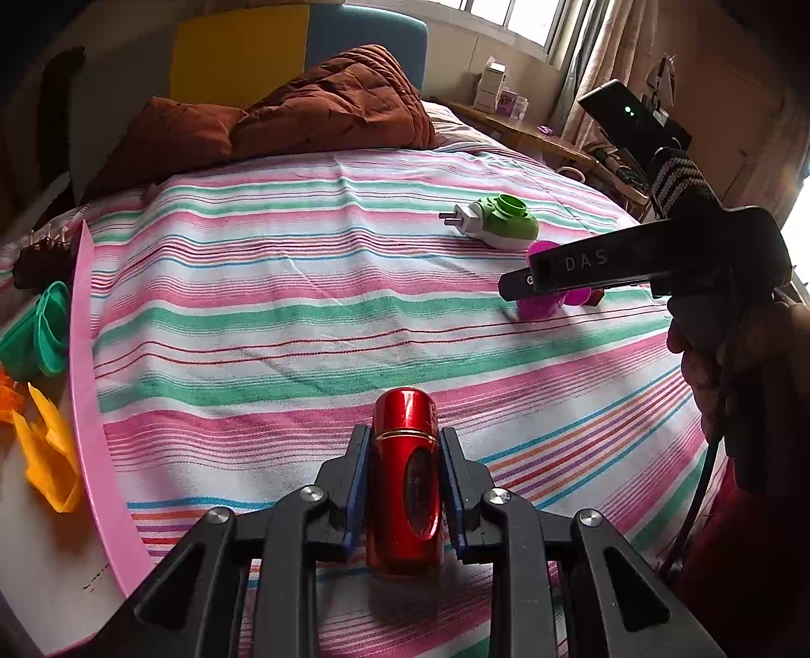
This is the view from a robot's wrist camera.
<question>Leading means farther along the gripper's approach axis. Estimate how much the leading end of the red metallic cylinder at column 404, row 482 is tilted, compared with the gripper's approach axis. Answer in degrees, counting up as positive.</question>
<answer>35</answer>
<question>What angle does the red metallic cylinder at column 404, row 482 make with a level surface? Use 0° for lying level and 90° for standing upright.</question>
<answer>1 degree</answer>
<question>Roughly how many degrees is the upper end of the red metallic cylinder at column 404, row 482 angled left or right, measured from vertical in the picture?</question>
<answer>2 degrees right</answer>
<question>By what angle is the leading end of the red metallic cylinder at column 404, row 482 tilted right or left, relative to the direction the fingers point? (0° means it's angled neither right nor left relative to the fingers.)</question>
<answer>2 degrees right</answer>
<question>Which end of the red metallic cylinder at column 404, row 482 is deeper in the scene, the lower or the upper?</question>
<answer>upper</answer>
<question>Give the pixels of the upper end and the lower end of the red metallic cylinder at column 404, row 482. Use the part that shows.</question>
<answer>column 406, row 387 and column 401, row 575</answer>
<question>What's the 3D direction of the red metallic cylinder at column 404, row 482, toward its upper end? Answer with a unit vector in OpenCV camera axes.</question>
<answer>(0.02, -0.72, 0.70)</answer>
